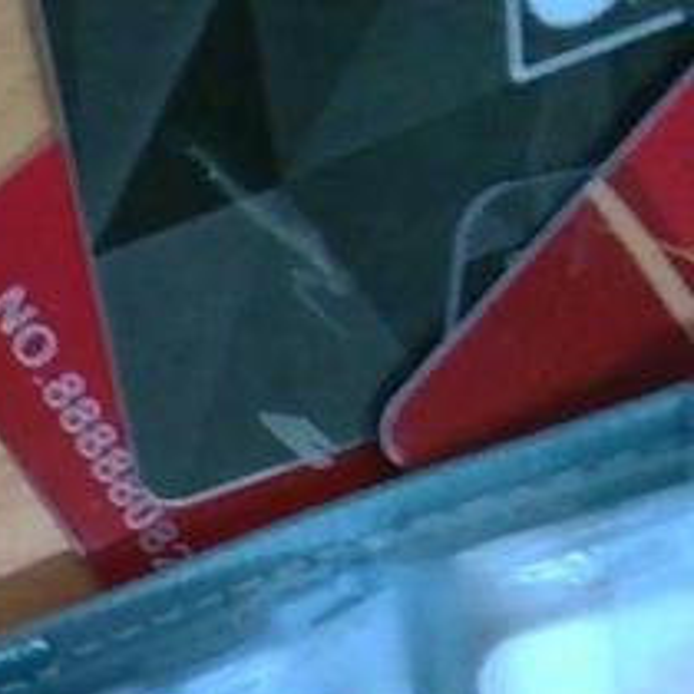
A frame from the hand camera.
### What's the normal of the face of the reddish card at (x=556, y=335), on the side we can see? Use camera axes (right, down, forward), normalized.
(0.40, 0.11, -0.91)

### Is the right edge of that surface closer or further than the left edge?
Further.

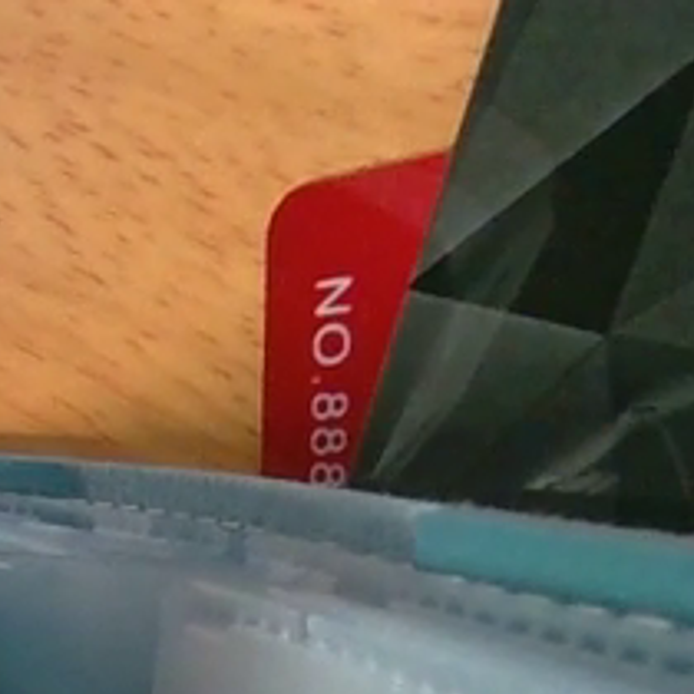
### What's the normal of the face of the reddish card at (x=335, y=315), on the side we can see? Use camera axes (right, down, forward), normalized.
(-0.56, -0.10, -0.82)

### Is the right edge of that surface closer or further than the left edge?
Closer.

